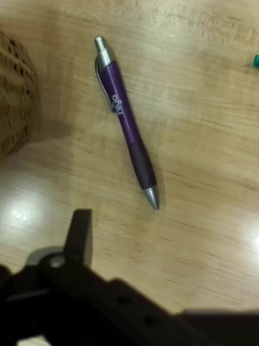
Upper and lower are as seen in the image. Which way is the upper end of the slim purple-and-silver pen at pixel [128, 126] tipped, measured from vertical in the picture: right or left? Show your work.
Ends: upper [96, 36]; lower [158, 209]
Result: left
